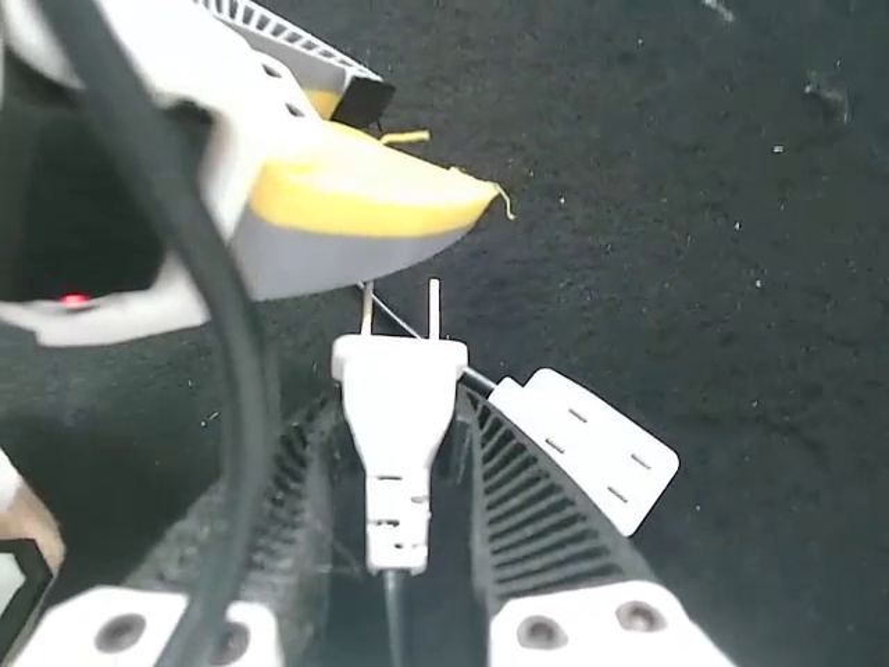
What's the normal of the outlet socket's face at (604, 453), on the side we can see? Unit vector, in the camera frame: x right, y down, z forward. [-0.02, -0.39, -0.92]
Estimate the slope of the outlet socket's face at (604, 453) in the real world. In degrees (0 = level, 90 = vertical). 5°
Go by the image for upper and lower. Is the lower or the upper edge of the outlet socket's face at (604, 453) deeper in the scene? upper
